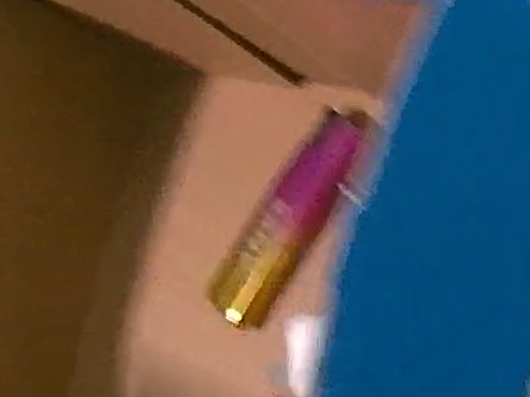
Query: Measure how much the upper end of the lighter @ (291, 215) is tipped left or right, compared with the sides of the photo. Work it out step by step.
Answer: Ends: upper (361, 111); lower (228, 323)
Result: right by 32°
